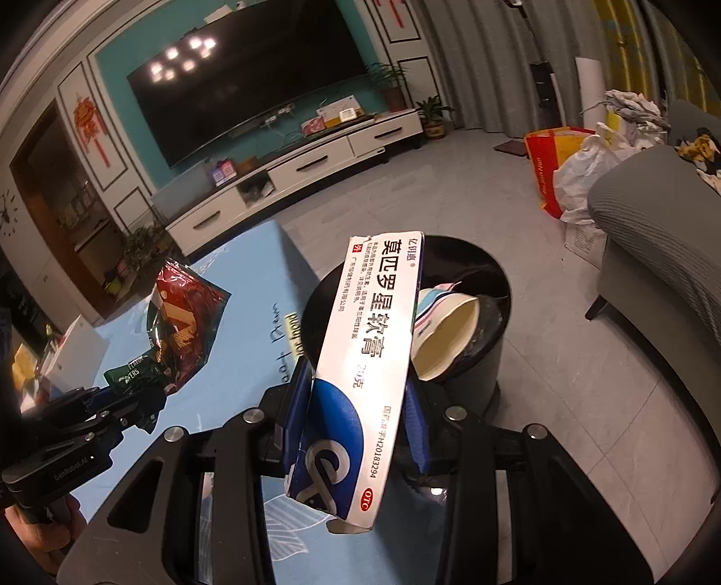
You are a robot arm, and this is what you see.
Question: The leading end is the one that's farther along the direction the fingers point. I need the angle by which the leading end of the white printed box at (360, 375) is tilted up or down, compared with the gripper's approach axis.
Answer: 48° up

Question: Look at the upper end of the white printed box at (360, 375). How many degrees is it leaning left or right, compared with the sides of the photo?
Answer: 12° right

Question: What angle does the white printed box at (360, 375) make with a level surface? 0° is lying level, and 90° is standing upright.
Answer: 15°

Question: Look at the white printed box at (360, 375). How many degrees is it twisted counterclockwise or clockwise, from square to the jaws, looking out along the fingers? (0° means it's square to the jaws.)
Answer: 16° clockwise

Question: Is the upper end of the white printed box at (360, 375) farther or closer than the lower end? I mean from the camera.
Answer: Farther

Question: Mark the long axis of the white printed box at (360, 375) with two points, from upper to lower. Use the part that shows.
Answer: (390, 226) and (325, 521)

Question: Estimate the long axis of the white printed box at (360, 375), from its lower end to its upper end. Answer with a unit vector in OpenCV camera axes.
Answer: [0.20, -0.87, 0.45]

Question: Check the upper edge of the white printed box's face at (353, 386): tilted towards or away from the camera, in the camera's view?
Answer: Away

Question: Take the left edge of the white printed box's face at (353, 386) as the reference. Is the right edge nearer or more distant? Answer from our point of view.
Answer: Nearer

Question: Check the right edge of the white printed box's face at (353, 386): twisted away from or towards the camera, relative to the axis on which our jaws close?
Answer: Towards

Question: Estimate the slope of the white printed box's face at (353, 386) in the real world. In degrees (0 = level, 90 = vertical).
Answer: 15°

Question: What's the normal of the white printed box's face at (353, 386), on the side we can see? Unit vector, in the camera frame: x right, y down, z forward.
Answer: [-0.40, -0.49, -0.77]

